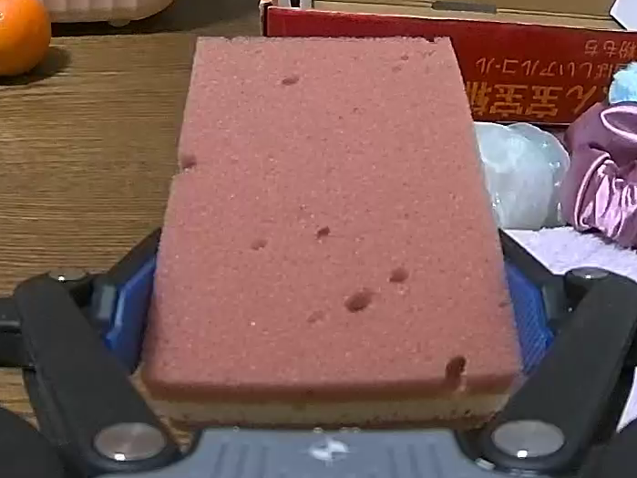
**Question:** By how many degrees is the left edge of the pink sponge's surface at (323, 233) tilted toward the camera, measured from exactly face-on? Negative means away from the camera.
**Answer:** 1

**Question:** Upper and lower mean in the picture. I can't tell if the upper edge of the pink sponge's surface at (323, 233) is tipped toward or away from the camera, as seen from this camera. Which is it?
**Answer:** away from the camera

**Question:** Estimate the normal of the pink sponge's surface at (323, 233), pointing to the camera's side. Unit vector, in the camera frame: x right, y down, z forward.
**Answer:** (0.01, -0.59, -0.81)

